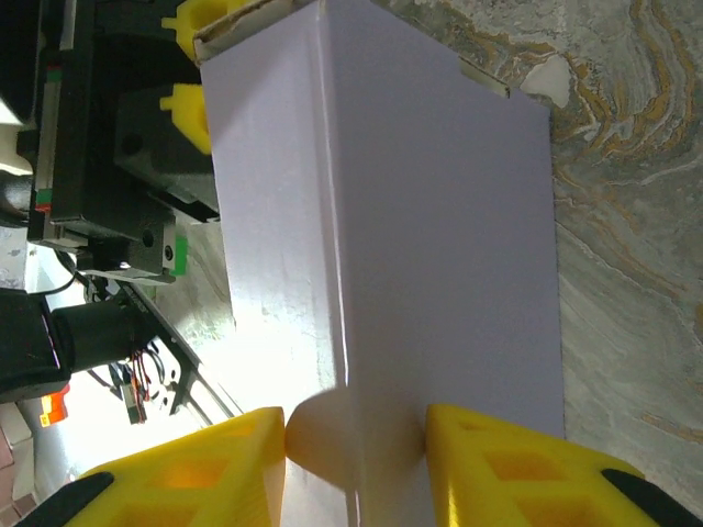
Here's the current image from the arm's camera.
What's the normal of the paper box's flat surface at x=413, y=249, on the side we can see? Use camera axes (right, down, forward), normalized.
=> x=0.75, y=-0.02, z=-0.66
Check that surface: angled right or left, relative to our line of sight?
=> right
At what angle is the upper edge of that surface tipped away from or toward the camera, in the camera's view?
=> 4° away from the camera
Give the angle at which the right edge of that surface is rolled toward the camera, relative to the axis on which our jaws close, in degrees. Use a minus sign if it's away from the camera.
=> -49
